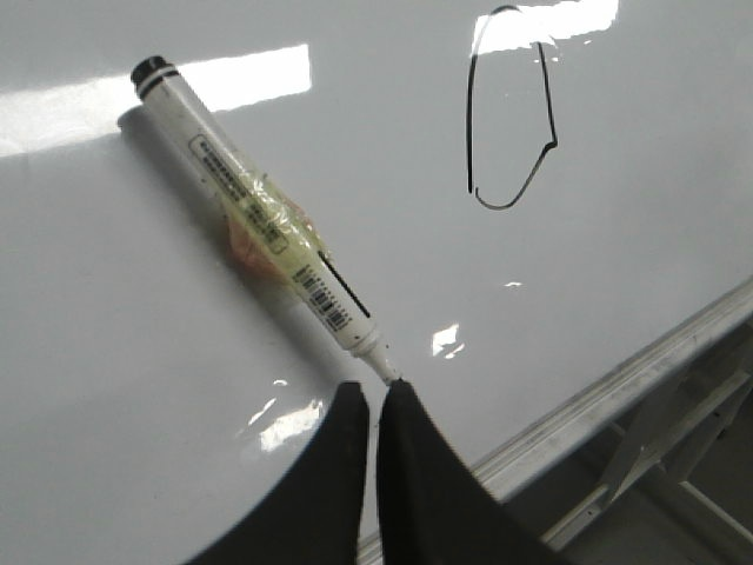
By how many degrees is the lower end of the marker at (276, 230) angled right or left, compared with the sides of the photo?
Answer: Right by 39°.
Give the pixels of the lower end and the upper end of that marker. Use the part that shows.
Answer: (395, 380) and (141, 62)
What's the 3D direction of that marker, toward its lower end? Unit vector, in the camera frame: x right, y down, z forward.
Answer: x=0.61, y=0.78, z=0.16
